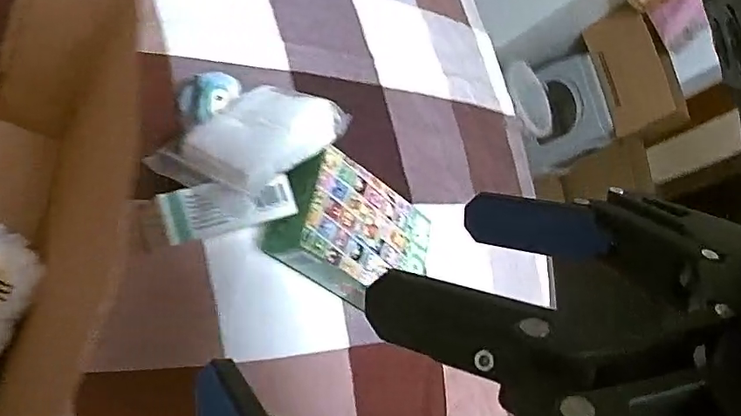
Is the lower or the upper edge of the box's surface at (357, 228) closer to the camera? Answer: Lower
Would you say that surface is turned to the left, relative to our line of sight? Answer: Nope
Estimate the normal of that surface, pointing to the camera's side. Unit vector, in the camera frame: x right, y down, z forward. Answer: x=0.66, y=-0.22, z=-0.72
